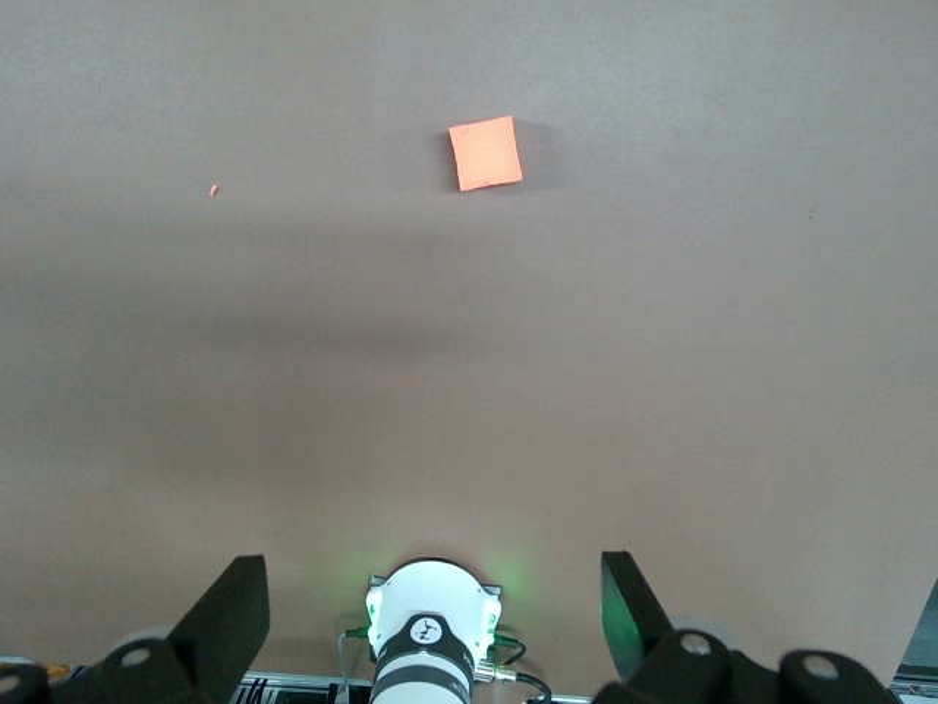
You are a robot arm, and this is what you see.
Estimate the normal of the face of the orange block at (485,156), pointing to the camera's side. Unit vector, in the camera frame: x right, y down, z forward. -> (-0.11, 0.38, -0.92)
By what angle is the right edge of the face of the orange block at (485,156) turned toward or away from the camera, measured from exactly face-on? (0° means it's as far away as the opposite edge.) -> toward by 5 degrees
